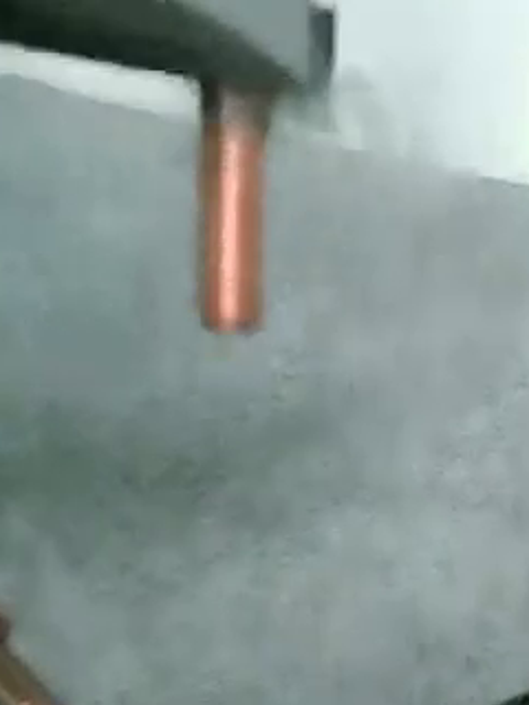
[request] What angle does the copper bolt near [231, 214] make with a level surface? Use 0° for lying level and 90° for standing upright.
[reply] 52°
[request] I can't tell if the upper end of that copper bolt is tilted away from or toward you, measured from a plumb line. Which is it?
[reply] away from me
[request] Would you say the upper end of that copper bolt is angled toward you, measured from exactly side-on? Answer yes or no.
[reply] no
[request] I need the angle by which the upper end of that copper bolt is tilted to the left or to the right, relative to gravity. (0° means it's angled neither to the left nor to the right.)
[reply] 22° to the right
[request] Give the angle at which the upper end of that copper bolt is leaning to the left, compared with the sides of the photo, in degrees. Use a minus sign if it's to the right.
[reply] -1
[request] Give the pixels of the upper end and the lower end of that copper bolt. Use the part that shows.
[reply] [234, 90] and [228, 332]
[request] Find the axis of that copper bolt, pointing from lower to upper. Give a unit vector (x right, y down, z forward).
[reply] [0.06, -1.00, 0.08]
